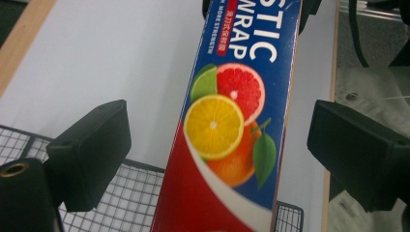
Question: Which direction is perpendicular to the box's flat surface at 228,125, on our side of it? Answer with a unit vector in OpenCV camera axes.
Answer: (-0.10, -0.29, -0.95)

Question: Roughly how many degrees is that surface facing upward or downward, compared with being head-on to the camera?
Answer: 14 degrees up.

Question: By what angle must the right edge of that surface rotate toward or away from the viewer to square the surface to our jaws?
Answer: Turn it 6 degrees away from the viewer.

